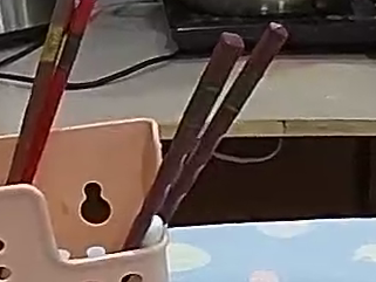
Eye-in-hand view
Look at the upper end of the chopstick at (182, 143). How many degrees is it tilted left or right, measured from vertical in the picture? right by 26 degrees
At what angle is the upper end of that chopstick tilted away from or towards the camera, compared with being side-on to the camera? towards by 40 degrees
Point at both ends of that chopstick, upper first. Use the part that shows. (236, 34) and (127, 253)
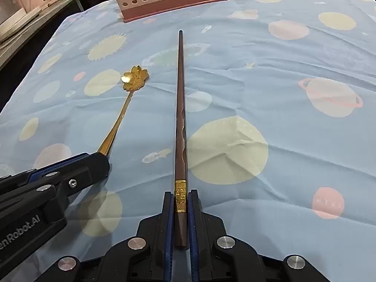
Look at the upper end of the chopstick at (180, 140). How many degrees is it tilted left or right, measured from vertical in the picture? 0 degrees
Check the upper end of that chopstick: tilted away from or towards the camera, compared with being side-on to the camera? away
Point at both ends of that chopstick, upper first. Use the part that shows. (181, 30) and (180, 249)
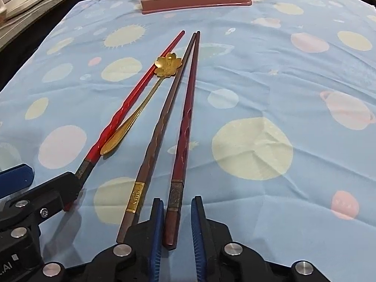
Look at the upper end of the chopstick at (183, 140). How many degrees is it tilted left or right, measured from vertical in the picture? right by 8 degrees
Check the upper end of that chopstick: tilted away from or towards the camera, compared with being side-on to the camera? away
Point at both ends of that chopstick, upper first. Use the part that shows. (198, 31) and (168, 249)
